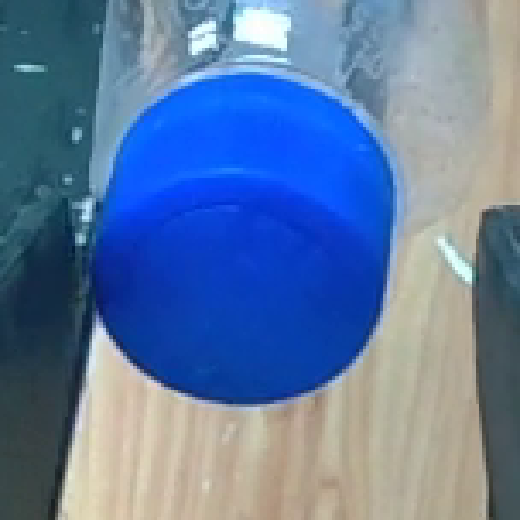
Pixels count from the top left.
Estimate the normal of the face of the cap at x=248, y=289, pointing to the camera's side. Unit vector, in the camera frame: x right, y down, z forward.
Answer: x=-0.12, y=0.54, z=-0.83
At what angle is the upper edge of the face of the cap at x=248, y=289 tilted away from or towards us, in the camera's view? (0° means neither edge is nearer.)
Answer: 34° towards
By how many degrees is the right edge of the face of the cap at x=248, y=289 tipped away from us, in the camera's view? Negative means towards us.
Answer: -9
